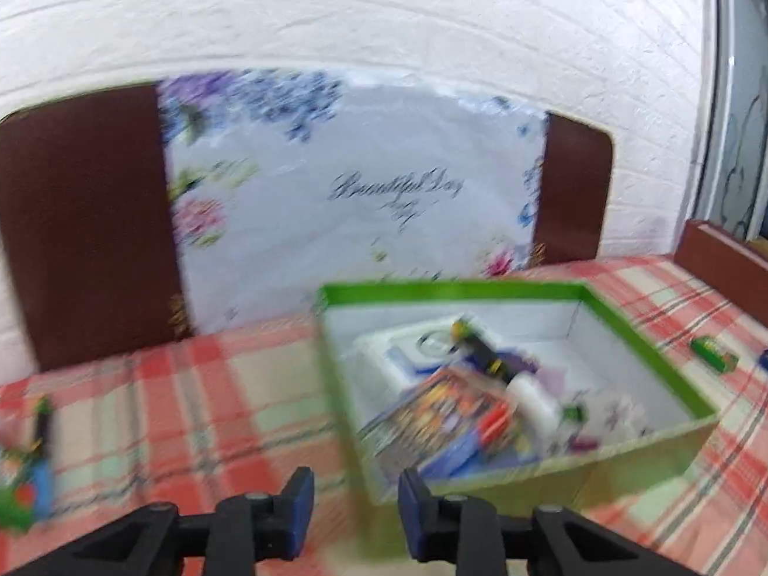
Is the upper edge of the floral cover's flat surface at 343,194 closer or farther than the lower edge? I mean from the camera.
Closer

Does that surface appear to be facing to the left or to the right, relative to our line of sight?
Right

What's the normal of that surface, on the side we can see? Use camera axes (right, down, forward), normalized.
x=0.53, y=0.36, z=-0.77

